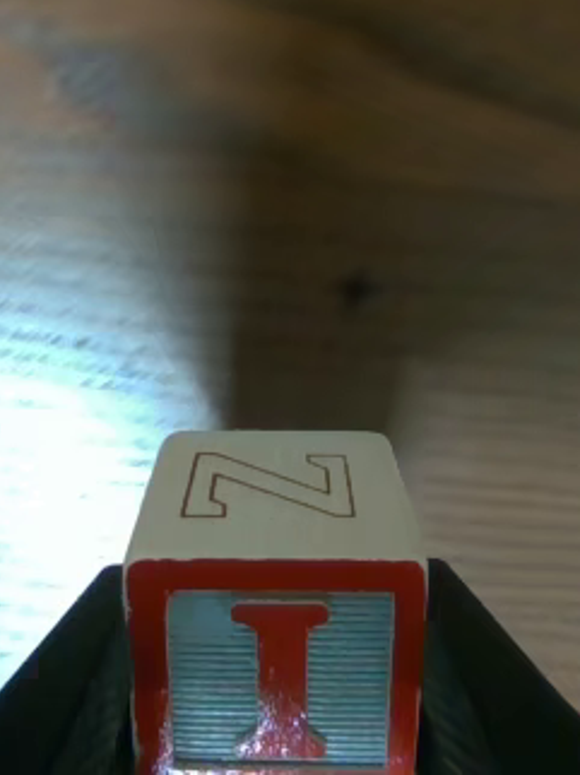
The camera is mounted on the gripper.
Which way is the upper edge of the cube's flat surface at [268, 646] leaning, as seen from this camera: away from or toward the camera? toward the camera
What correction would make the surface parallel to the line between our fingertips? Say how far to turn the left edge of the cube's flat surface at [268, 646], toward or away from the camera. turn it 1° toward the camera
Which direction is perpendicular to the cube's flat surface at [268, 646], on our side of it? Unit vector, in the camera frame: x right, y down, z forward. [0.01, 0.35, -0.93]
